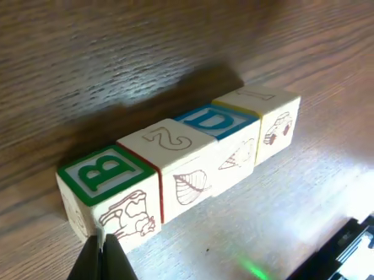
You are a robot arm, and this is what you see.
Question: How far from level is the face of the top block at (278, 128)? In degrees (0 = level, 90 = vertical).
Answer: 1°

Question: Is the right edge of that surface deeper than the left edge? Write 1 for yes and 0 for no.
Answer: 1

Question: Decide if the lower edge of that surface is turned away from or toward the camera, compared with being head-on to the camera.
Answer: away from the camera

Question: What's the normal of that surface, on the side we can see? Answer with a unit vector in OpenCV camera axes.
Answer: (0.72, 0.34, -0.60)

